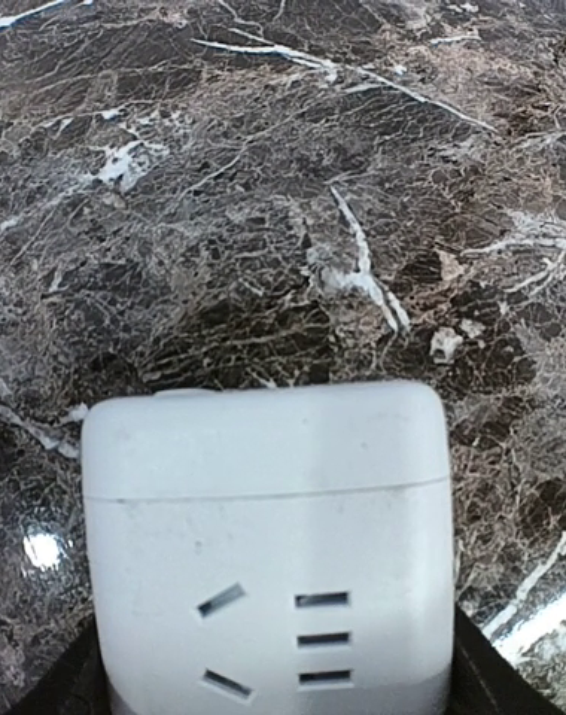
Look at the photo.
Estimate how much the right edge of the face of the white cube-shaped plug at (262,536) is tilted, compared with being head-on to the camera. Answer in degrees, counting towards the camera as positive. 2
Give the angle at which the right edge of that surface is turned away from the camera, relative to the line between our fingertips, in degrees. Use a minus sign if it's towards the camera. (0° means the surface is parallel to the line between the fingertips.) 0
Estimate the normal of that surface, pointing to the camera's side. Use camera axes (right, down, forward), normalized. x=0.00, y=-0.13, z=-0.99
